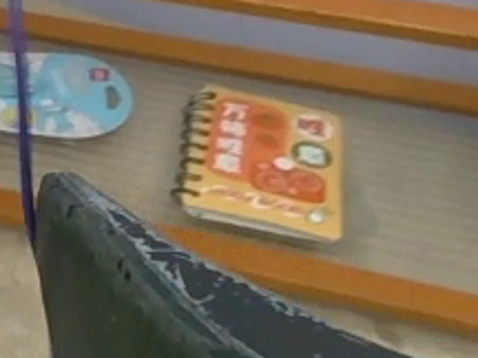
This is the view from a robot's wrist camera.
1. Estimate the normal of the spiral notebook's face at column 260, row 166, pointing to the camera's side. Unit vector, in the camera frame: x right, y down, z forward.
[0.21, -0.71, -0.67]
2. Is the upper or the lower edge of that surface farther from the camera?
Upper
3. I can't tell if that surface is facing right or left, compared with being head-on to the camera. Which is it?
Right
